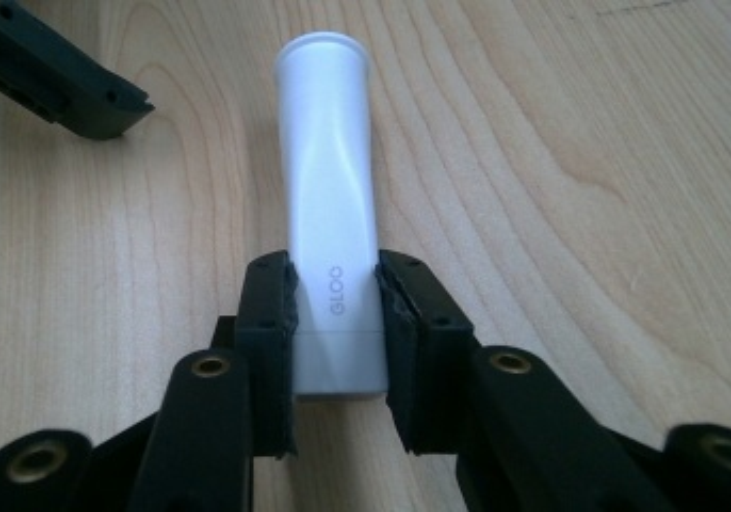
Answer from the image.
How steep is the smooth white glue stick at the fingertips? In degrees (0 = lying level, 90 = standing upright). 3°
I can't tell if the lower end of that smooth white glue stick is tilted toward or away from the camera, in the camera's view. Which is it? Toward the camera
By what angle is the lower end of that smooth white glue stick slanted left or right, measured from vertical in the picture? 5° right
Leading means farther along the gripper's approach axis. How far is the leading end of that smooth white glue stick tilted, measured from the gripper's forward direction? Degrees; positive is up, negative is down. 52
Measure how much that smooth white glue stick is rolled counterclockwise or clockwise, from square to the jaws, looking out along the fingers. 4° counterclockwise
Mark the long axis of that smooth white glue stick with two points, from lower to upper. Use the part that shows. (347, 395) and (314, 33)
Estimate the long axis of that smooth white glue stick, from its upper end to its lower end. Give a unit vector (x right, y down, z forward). [0.11, 0.94, -0.33]
